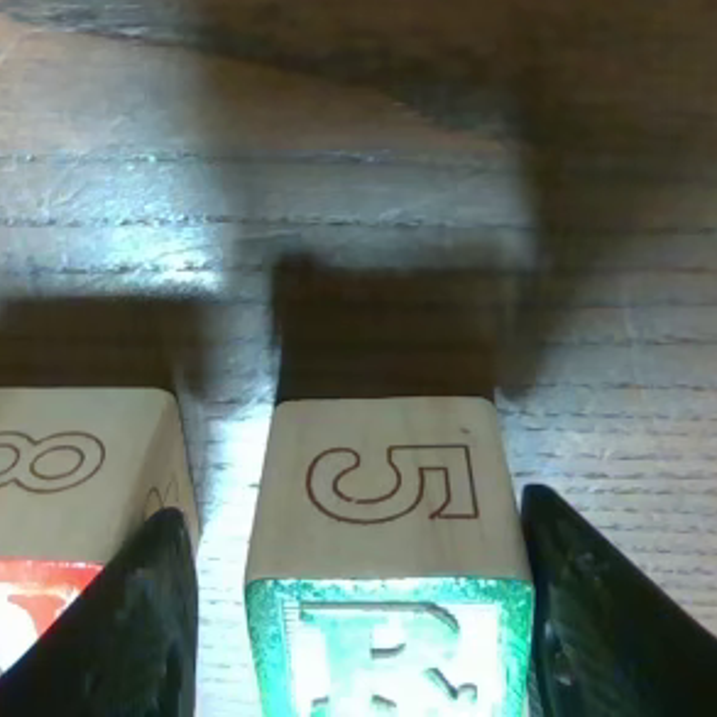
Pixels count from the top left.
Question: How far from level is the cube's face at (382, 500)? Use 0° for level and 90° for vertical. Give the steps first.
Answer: Normal (right, down, forward): (-0.02, -0.80, -0.59)
Up: (-0.02, 0.56, -0.83)
Result: 88 degrees

